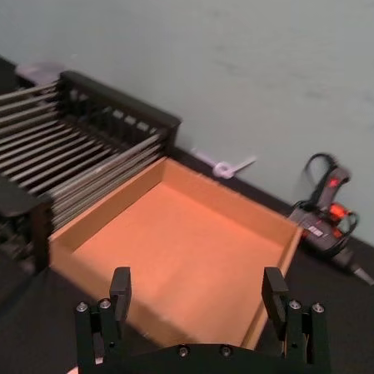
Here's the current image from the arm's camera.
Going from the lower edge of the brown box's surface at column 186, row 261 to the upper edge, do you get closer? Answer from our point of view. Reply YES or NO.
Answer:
NO
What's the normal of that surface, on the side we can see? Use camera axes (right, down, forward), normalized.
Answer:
(0.21, -0.78, -0.58)
